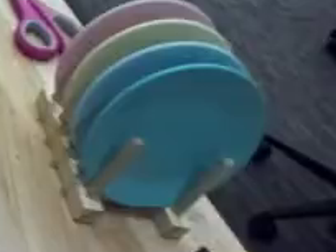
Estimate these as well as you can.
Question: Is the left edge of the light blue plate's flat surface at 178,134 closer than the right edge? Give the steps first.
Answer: Normal (right, down, forward): (0.37, 0.52, -0.77)
Result: yep

